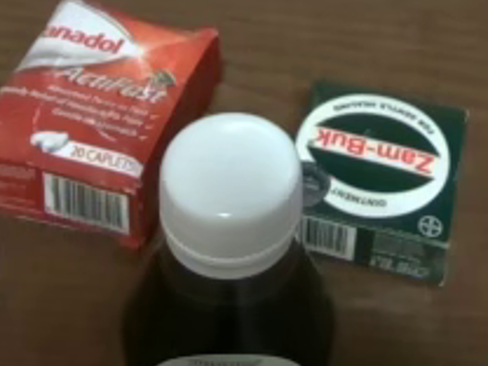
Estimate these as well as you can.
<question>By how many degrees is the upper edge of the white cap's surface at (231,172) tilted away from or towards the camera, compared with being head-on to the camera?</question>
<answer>away by 37 degrees</answer>
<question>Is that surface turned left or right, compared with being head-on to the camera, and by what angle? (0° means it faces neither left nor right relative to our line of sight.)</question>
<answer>left by 1 degree</answer>
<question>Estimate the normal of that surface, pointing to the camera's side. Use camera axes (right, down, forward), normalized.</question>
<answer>x=0.00, y=-0.59, z=-0.81</answer>
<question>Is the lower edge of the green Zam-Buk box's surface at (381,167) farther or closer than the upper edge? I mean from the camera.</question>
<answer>closer</answer>
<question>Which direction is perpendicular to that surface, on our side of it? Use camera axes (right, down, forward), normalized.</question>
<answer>x=0.01, y=-0.59, z=-0.81</answer>
